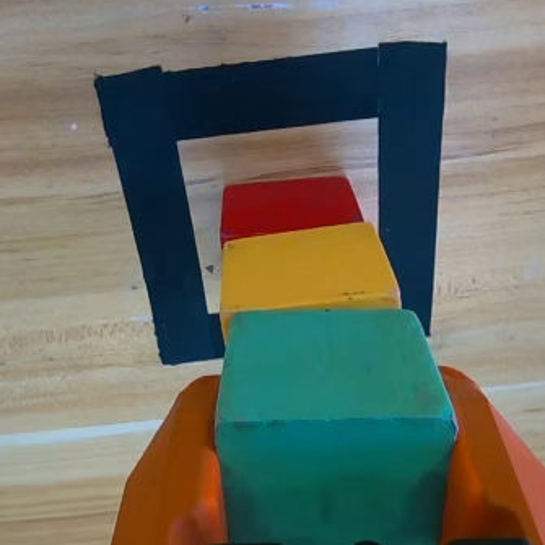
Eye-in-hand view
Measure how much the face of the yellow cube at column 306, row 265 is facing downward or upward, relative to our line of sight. 60 deg up
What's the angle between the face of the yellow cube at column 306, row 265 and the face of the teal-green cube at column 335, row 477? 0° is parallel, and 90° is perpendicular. 84 deg
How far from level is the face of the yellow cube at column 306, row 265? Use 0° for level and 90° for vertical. 87 deg
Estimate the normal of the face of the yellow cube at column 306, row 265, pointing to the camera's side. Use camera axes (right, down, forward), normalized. [-0.14, -0.85, -0.50]
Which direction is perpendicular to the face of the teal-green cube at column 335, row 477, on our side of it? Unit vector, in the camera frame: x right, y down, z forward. [0.01, 0.40, -0.91]
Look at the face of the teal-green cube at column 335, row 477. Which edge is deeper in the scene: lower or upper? lower
